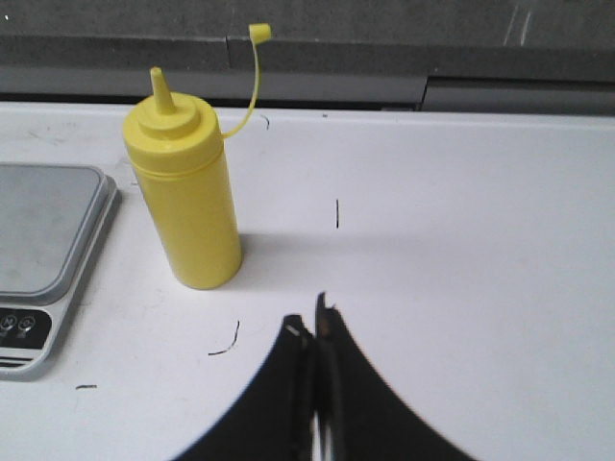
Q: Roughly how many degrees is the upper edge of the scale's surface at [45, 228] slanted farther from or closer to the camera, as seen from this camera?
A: farther from the camera by 41 deg
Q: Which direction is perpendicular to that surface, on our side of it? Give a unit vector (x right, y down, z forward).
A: (0.03, -0.61, -0.79)
